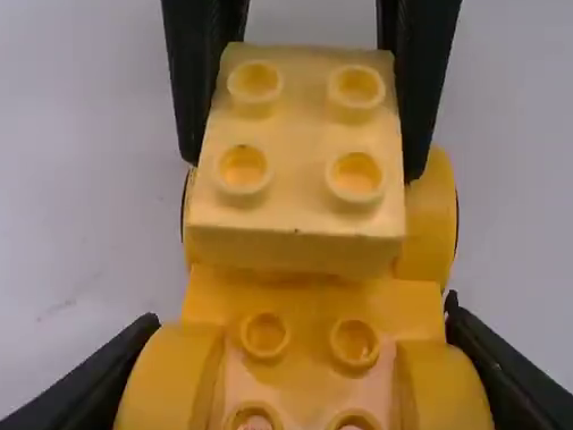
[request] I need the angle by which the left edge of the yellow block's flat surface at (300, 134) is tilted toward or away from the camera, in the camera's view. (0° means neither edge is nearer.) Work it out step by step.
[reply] Normal (right, down, forward): (-0.09, -0.28, -0.96)
Result: 4 deg away.
